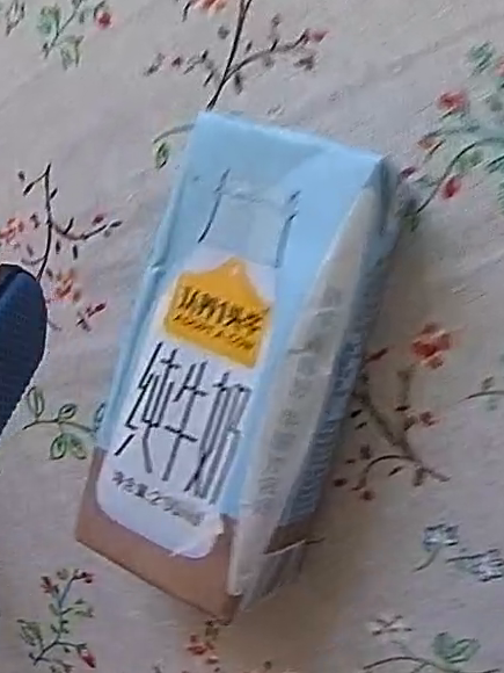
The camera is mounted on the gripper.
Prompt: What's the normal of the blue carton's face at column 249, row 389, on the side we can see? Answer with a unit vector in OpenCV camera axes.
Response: (-0.43, -0.01, -0.90)

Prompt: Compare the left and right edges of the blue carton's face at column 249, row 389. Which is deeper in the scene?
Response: The left edge

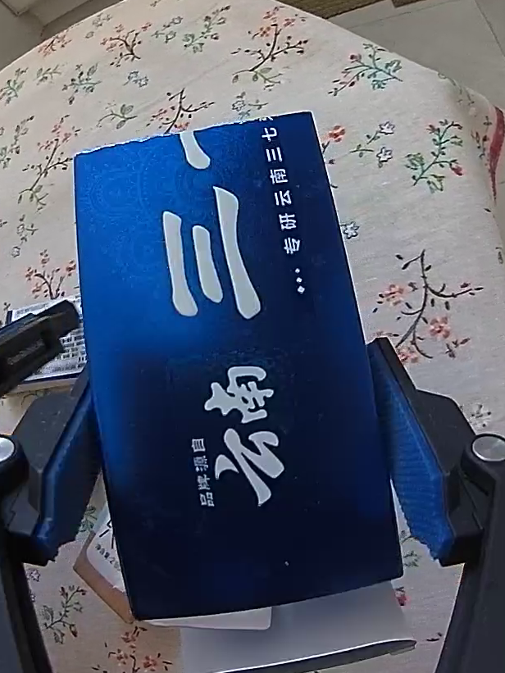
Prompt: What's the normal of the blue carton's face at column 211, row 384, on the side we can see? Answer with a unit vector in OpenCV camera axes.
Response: (0.03, -0.11, -0.99)

